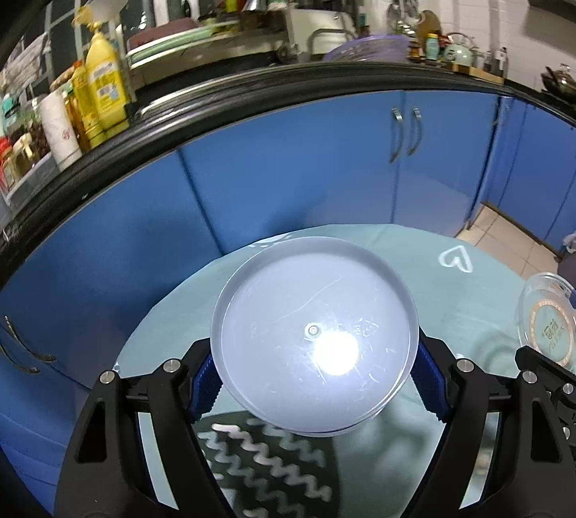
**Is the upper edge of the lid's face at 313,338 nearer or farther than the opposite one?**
Farther.

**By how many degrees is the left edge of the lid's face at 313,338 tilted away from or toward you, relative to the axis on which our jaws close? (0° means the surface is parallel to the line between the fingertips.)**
5 degrees away.

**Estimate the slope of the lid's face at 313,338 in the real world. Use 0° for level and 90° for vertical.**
8 degrees.

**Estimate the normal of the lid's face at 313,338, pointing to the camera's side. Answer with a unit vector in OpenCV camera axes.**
[-0.17, -0.58, -0.80]

